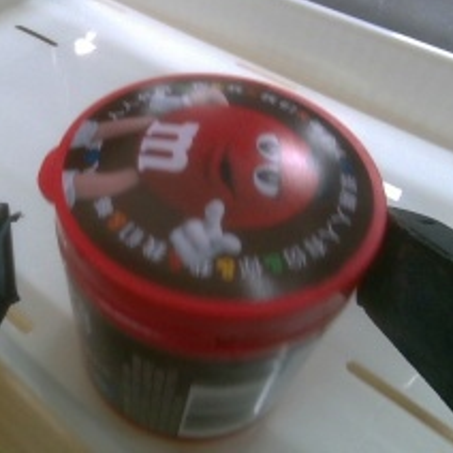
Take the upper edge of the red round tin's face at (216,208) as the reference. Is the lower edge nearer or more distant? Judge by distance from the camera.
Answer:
Nearer
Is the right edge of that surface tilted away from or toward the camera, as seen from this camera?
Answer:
Away from the camera
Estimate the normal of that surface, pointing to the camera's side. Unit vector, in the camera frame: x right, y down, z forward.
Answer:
[0.21, -0.57, -0.79]
